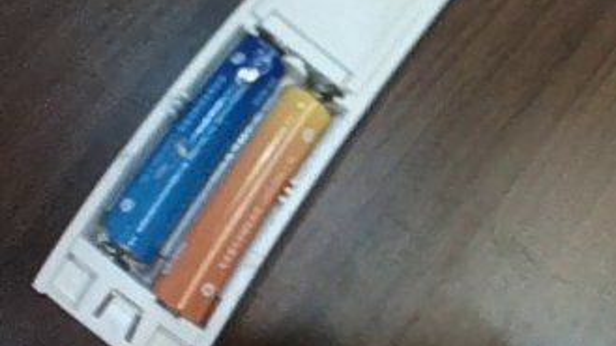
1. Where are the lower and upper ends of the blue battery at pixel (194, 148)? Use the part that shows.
(120, 255) and (273, 46)
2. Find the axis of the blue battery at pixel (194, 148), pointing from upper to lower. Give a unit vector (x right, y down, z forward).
[-0.57, 0.80, -0.18]
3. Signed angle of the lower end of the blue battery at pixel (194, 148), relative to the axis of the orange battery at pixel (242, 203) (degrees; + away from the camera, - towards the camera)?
-4
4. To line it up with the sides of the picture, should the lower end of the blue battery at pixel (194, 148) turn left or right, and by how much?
turn it right by 36°
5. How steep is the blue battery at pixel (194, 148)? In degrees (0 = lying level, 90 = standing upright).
0°
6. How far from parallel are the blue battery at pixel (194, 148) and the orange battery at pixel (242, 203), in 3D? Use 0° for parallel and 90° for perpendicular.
4°
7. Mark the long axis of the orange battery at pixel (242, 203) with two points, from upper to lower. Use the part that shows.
(315, 97) and (175, 312)
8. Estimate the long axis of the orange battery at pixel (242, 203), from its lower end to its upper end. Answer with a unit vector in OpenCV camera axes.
[0.57, -0.81, 0.12]
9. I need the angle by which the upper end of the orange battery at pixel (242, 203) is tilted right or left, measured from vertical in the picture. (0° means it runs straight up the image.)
right by 33°
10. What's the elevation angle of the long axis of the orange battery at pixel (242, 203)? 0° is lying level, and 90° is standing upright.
4°
